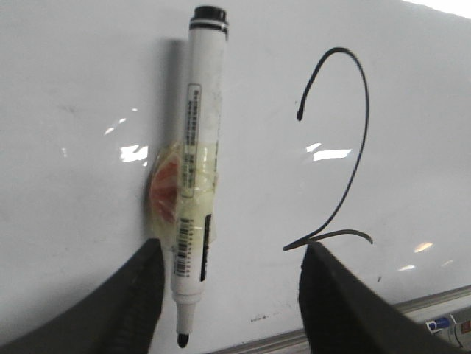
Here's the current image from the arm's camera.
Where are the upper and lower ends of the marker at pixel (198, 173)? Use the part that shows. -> (210, 6) and (184, 347)
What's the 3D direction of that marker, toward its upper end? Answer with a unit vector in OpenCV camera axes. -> x=0.09, y=-0.98, z=-0.17
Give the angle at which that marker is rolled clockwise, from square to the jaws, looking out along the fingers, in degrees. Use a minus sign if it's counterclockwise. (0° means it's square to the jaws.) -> 3
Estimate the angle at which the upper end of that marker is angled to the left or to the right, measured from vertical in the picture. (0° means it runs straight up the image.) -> 4 degrees to the right
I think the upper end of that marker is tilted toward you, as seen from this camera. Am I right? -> yep
